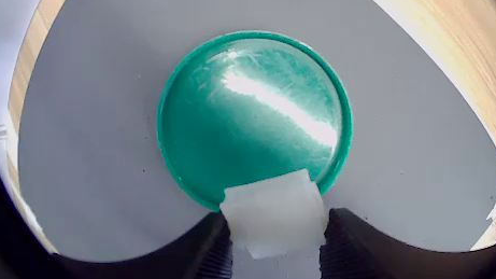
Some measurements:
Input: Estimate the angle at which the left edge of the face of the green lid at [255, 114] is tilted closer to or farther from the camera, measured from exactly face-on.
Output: 0 degrees.
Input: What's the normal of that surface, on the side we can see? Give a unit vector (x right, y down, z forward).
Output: [-0.02, 0.19, -0.98]
